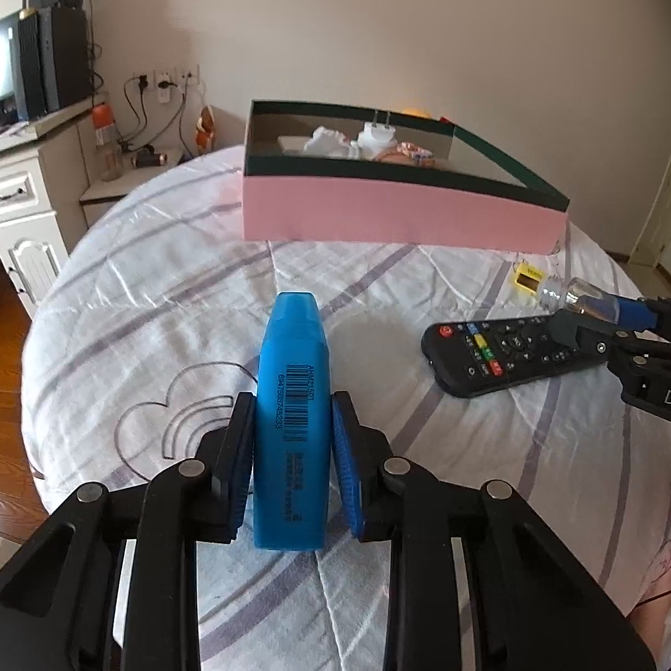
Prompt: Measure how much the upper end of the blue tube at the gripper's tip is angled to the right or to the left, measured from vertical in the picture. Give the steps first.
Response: Ends: upper (292, 292); lower (290, 550)
Result: 0°

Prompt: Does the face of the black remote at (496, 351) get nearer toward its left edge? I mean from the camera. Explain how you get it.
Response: Normal (right, down, forward): [0.10, -0.68, -0.72]
Result: Yes

